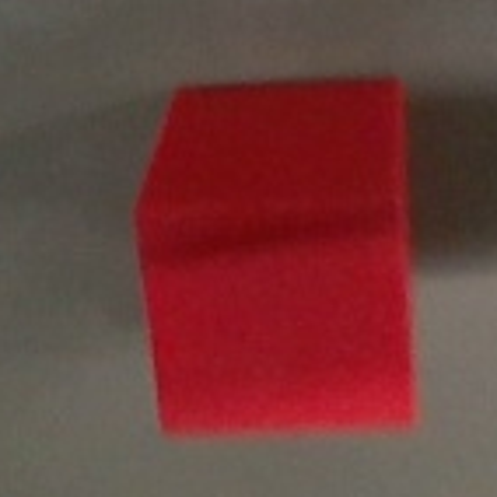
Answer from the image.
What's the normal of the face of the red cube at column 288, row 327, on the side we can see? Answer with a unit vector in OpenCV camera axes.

x=-0.09, y=0.50, z=-0.86

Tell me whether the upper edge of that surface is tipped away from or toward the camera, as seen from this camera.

Toward

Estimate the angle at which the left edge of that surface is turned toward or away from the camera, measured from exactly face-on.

4° away

